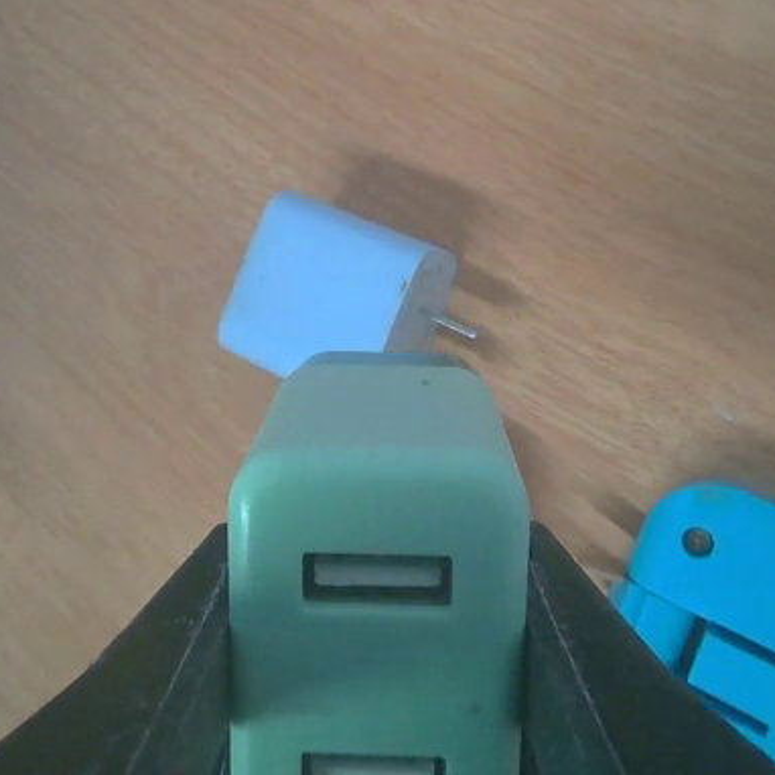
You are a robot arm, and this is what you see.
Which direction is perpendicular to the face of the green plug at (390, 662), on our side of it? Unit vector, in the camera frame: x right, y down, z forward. (-0.04, 0.21, -0.98)
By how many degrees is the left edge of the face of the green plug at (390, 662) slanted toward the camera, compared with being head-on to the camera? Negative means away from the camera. -2
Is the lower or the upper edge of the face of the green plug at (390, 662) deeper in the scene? lower
